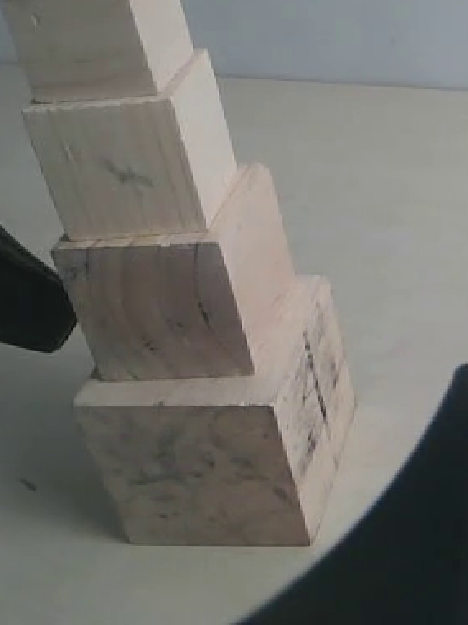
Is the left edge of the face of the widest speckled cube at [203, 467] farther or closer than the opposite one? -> farther
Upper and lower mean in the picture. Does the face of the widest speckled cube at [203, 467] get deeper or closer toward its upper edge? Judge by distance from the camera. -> closer
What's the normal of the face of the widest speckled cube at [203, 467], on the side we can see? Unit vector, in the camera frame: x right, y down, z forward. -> [-0.32, 0.61, -0.73]
